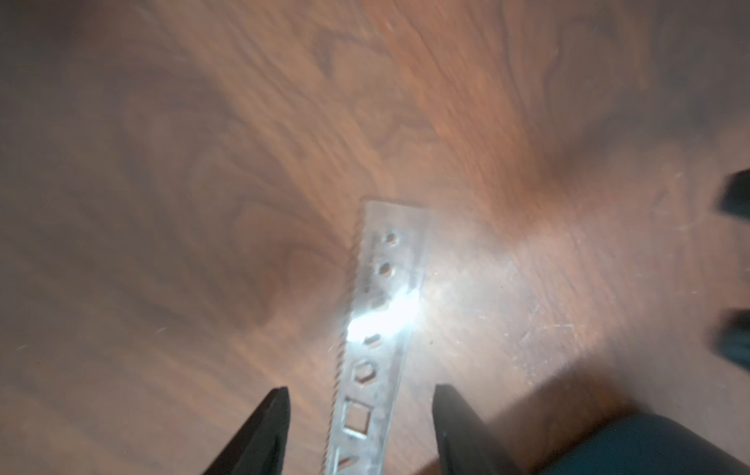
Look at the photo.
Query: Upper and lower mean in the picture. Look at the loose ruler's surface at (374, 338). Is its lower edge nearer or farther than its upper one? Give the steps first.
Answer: Normal (right, down, forward): x=0.18, y=0.24, z=-0.95
Result: Farther
